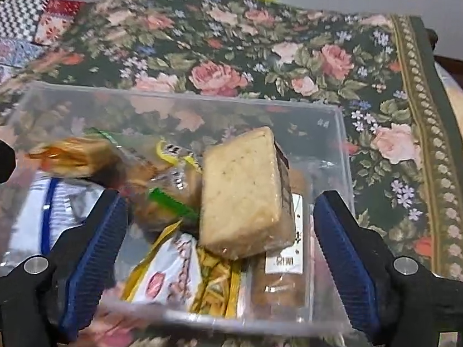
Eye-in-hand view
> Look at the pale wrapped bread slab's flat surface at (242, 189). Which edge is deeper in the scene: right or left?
The left edge
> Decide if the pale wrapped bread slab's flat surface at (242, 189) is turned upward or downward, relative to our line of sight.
Upward
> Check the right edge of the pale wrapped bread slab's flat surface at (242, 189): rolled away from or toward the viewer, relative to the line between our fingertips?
Toward the viewer
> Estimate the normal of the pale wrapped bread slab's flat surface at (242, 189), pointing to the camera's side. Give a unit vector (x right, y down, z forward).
[-0.53, -0.44, -0.72]
